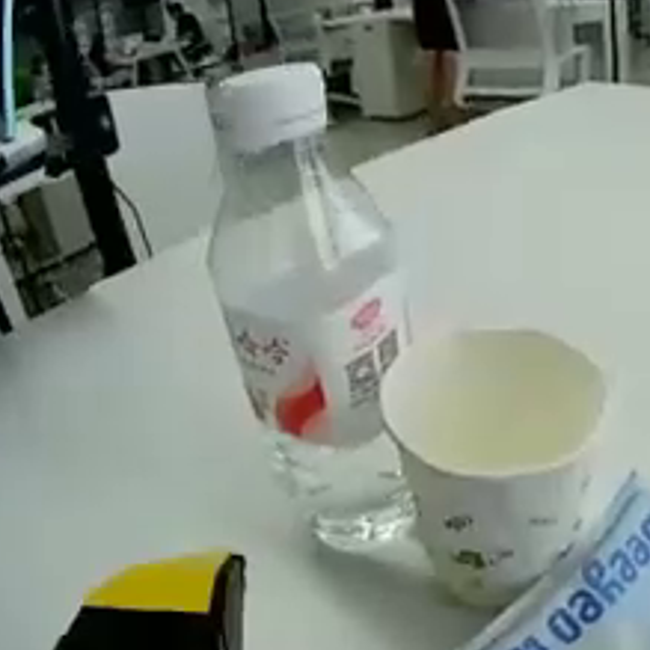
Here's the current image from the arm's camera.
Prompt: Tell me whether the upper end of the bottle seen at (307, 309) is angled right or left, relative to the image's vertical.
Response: left

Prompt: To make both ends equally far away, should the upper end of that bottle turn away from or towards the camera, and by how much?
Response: turn it away from the camera by 20°

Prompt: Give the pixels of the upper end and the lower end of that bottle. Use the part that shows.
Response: (263, 68) and (365, 547)

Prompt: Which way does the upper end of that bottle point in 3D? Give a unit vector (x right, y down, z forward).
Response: (-0.20, -0.92, -0.33)

